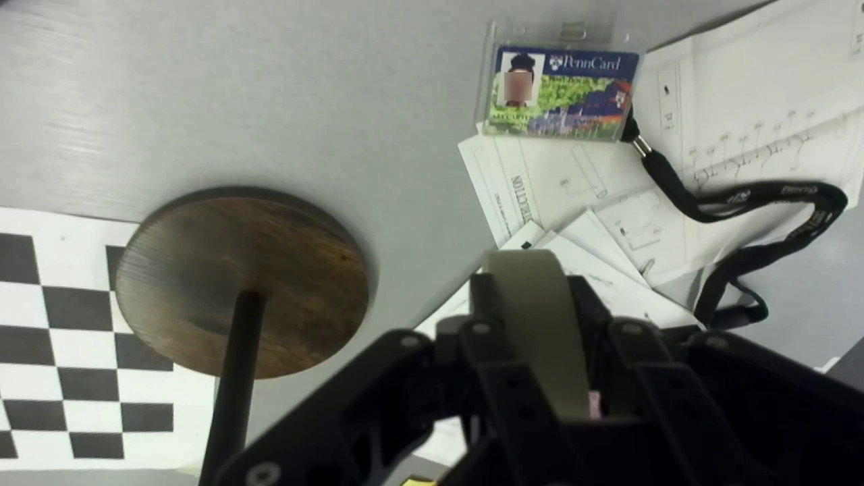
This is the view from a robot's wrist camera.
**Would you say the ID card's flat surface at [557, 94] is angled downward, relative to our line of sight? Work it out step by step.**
Normal (right, down, forward): [0.03, 0.55, -0.84]
Result: Yes

